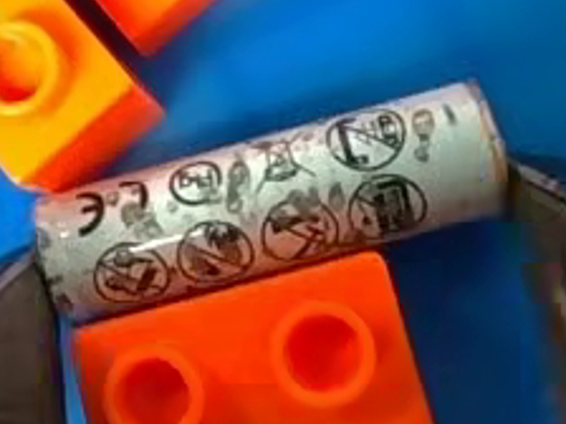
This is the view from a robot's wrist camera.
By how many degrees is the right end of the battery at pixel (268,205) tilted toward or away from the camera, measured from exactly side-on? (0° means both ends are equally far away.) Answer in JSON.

{"direction": "none", "degrees": 0}

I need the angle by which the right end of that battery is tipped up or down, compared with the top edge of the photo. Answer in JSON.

{"direction": "up", "degrees": 16}

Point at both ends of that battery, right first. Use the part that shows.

(501,138) and (42,271)

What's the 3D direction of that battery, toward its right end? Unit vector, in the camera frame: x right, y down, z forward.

(0.96, -0.28, 0.02)

